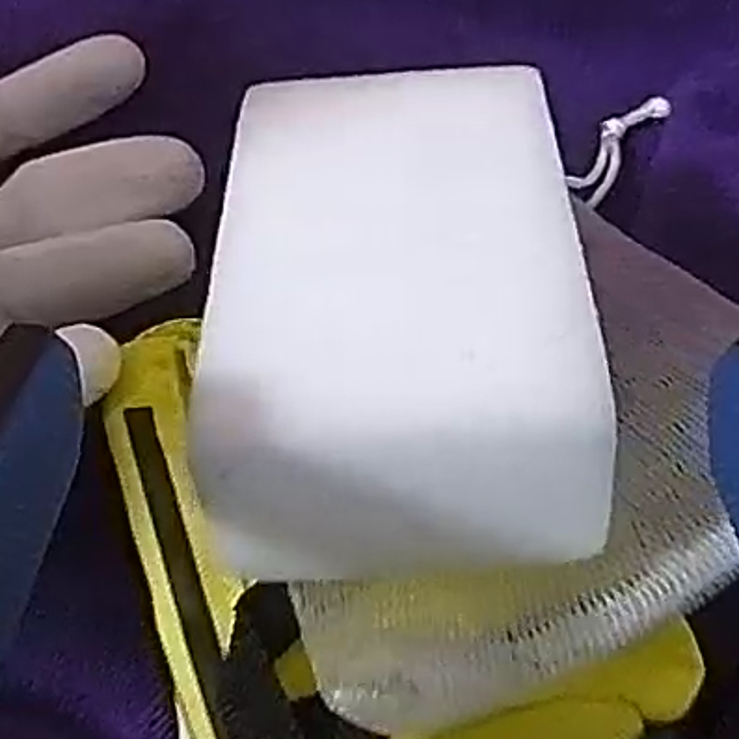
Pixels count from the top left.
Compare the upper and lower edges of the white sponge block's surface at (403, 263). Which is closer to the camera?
the lower edge
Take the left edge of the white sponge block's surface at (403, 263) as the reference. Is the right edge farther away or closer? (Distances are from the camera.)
closer
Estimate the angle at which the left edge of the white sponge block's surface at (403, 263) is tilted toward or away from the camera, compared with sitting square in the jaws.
7 deg away from the camera
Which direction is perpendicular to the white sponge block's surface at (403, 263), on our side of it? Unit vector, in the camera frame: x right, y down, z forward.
[-0.14, -0.66, -0.74]
